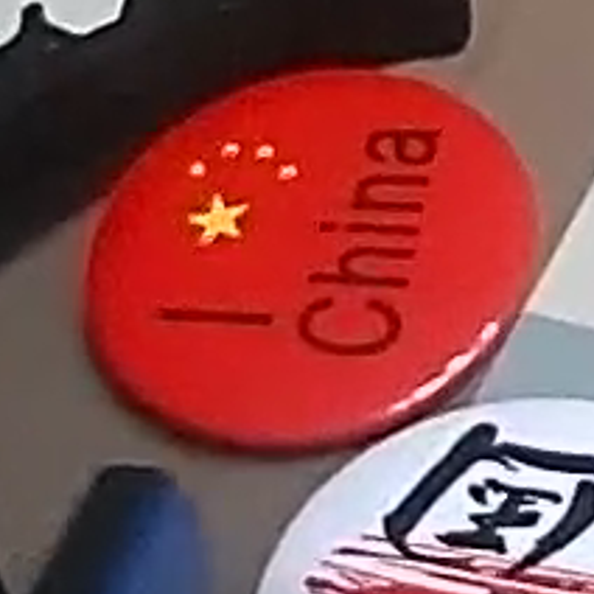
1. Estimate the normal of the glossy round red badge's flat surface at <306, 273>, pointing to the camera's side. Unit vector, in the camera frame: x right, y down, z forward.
(-0.23, -0.55, -0.81)
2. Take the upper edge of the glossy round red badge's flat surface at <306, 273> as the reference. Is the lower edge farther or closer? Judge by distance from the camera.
Closer.
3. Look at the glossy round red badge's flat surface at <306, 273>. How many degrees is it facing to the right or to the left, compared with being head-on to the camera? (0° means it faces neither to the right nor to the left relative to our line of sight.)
15° to the left.
